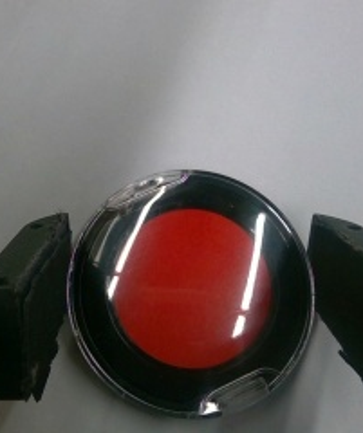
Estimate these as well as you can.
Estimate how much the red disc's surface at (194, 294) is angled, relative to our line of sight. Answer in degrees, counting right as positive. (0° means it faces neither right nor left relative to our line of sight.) 4
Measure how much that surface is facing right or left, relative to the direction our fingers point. left by 2°
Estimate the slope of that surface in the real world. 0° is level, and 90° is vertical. 2°
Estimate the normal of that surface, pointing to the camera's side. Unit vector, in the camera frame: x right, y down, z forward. x=0.04, y=-0.27, z=-0.96
